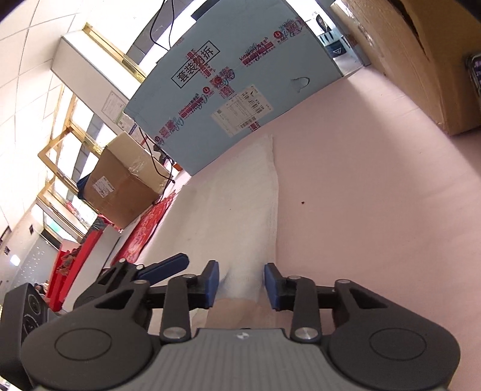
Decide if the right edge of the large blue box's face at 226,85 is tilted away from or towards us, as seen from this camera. Towards.
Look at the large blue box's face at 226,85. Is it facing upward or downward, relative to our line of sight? Down.
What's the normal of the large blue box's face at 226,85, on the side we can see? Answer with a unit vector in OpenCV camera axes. x=-0.21, y=0.63, z=-0.74
